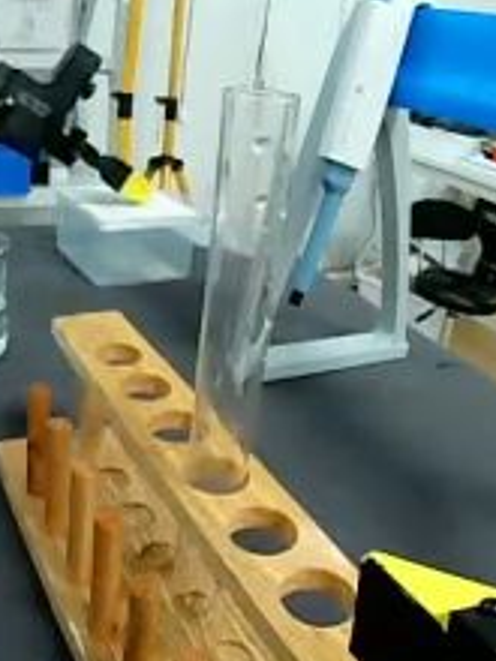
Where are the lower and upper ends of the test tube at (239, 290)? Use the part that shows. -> (211, 492) and (260, 88)
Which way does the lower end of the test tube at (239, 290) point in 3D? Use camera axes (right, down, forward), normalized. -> [-0.12, 0.87, 0.48]
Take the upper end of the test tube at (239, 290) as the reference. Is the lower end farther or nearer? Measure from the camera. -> farther
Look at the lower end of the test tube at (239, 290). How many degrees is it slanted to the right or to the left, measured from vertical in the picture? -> 7 degrees left
